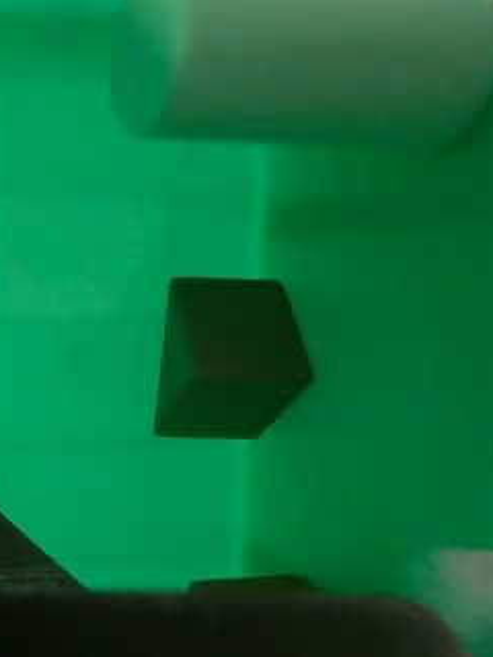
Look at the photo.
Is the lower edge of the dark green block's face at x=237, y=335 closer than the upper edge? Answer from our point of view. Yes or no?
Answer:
yes
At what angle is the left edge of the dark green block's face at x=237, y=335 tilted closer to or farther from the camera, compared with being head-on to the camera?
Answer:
19 deg closer to the camera
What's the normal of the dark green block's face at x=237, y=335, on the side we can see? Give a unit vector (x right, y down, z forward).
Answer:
x=0.29, y=-0.55, z=-0.78
